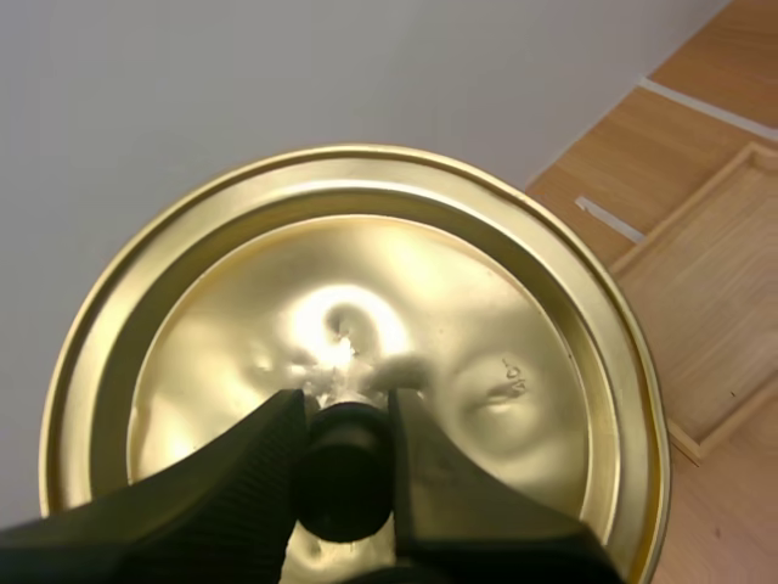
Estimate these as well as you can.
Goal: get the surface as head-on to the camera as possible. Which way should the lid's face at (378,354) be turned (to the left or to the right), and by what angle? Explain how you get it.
Normal (right, down, forward): (-0.06, -0.06, -1.00)
Result: turn it 4 degrees to the right
